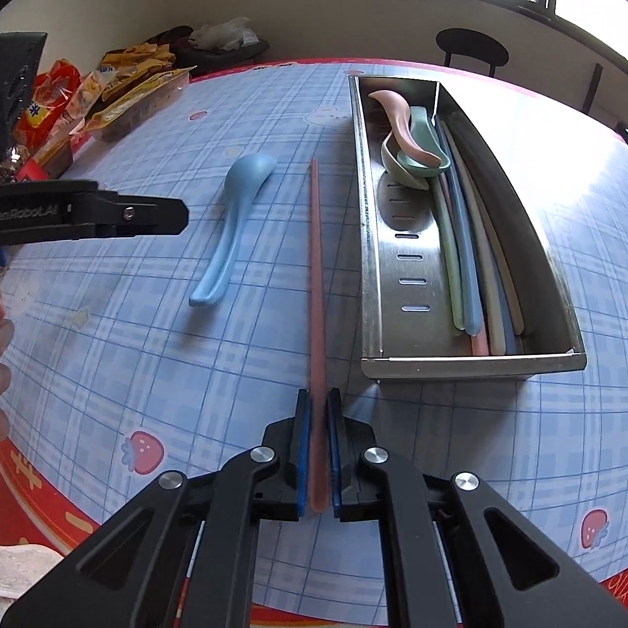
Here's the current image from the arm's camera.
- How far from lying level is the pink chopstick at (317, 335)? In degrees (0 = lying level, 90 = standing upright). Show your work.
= Ends: lower (320, 512); upper (313, 158)
Axis, upper to lower (right, down, forward): (0.01, 0.88, -0.48)
Up: (-0.11, -0.45, -0.89)
Result: 2 degrees
